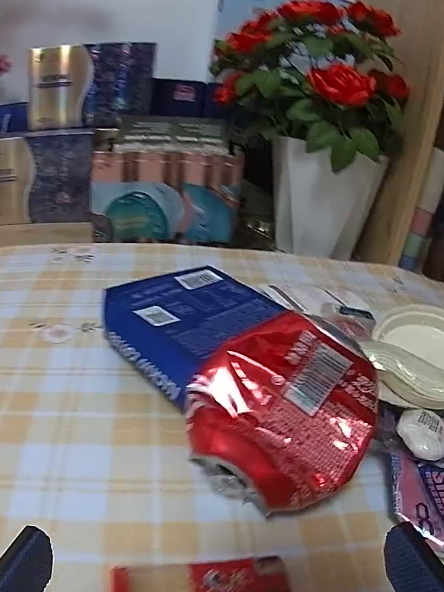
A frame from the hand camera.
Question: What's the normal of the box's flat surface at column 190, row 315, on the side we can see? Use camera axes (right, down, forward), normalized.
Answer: x=0.13, y=-0.88, z=-0.45

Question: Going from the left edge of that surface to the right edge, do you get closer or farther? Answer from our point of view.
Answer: farther

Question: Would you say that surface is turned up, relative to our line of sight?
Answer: yes

